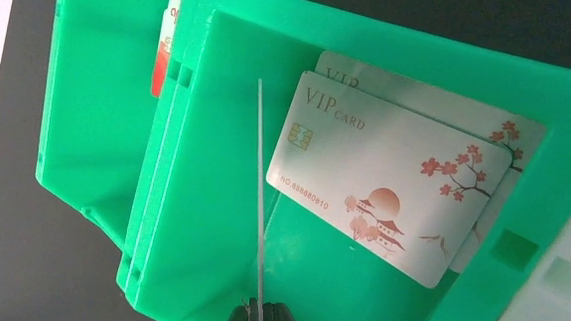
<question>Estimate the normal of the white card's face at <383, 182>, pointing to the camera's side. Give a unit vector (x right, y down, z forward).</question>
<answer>(-0.61, 0.06, -0.79)</answer>
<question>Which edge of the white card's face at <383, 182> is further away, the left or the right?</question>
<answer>the left edge</answer>
